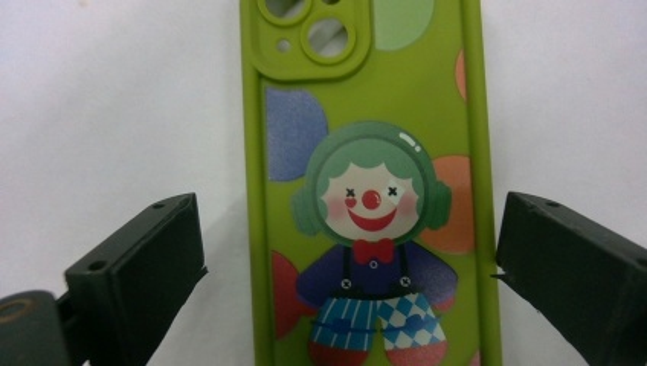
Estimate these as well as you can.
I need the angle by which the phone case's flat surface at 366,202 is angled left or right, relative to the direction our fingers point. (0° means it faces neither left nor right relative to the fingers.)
left by 3°

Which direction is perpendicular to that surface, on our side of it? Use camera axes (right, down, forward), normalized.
(-0.04, -0.03, -1.00)

